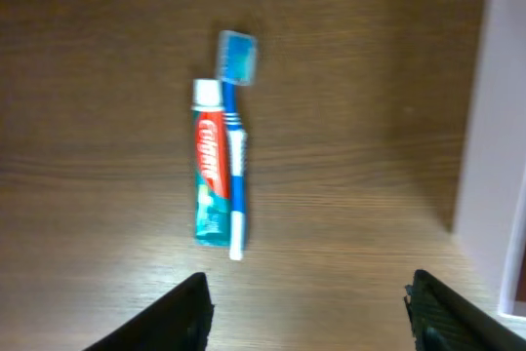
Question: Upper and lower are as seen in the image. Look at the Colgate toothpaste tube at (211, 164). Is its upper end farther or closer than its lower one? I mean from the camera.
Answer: closer

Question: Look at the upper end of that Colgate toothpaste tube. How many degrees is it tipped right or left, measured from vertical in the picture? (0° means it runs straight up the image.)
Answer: 3° left

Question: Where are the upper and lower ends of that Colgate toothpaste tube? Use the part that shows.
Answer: (207, 79) and (216, 247)

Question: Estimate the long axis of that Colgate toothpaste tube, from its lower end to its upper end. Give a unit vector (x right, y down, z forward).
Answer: [0.01, -0.94, -0.35]

